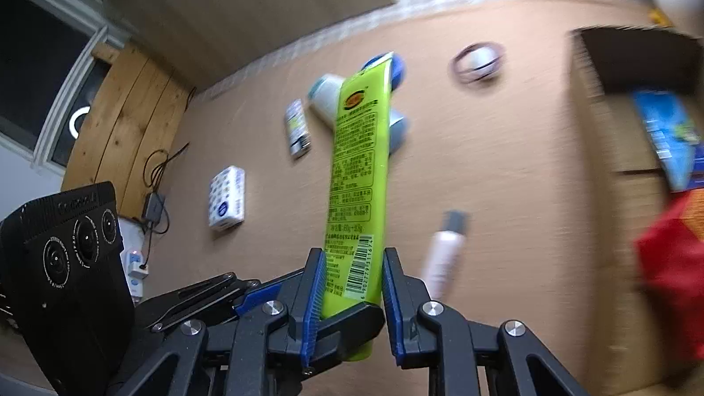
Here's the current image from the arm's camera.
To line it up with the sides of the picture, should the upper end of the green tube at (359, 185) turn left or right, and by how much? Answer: Turn it 4° left.
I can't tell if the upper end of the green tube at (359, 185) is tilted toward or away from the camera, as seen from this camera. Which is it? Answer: Away.
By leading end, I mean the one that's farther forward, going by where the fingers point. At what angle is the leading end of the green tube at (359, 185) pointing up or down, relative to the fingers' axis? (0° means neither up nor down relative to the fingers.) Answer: 62° up.
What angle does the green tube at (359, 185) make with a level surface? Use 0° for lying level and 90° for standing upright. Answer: 5°.
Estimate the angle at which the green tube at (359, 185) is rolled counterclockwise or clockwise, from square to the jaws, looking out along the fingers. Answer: 4° clockwise.
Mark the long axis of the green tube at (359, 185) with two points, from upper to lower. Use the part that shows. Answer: (367, 50) and (350, 320)
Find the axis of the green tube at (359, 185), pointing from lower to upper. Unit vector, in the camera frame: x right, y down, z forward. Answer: x=0.07, y=-0.98, z=0.19
